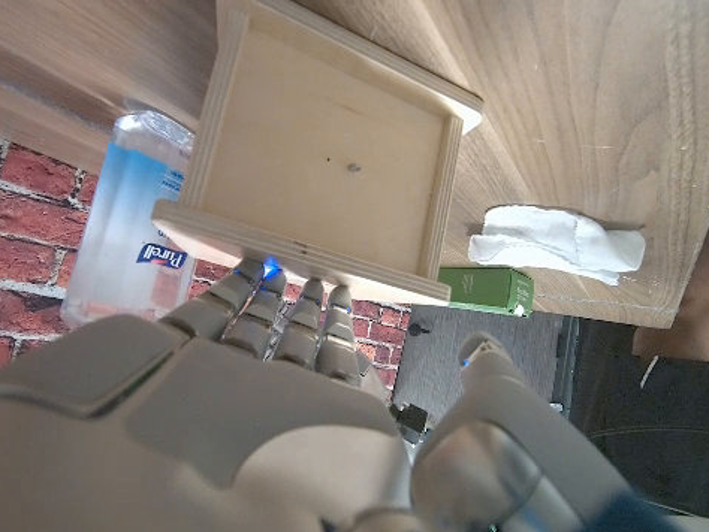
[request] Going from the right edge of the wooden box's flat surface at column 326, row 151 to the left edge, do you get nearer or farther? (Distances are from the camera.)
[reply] nearer
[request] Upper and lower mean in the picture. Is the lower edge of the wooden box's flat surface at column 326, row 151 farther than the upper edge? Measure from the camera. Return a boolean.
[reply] false
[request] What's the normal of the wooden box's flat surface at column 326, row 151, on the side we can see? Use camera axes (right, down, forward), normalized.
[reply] (0.34, -0.11, -0.93)
